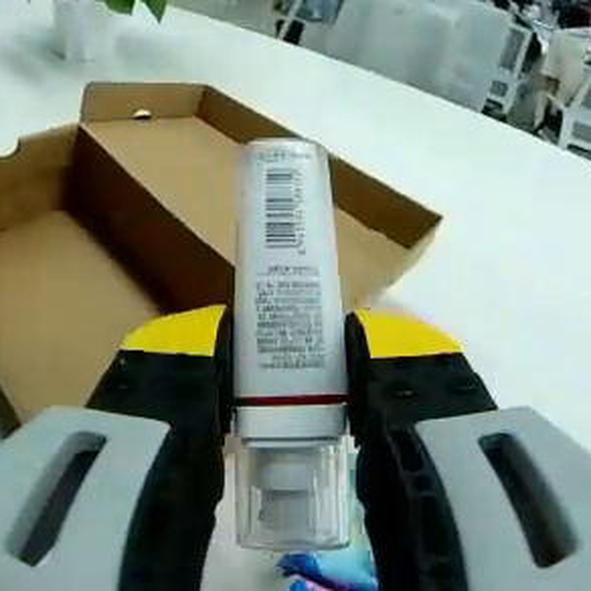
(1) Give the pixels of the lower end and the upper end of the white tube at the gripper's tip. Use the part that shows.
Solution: (302, 550) and (281, 139)
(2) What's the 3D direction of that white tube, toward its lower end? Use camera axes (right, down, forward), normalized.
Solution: (0.06, 0.96, -0.27)
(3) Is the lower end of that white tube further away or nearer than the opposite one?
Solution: Nearer.
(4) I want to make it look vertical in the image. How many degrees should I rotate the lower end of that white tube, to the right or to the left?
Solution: Turn it left by 3°.
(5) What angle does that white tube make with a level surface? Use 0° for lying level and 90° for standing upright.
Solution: 25°.
